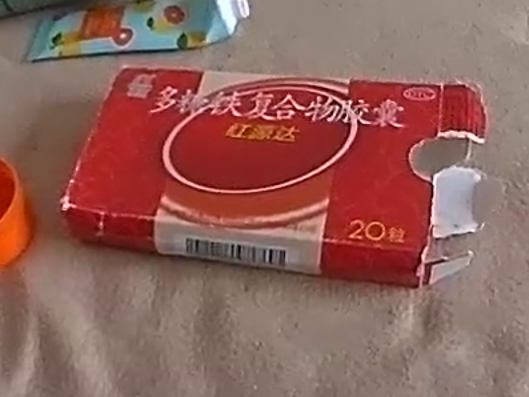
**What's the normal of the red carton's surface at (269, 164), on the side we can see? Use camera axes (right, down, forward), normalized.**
[-0.11, -0.56, -0.82]

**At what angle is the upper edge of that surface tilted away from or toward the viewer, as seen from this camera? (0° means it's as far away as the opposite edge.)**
Away from the viewer by 37°

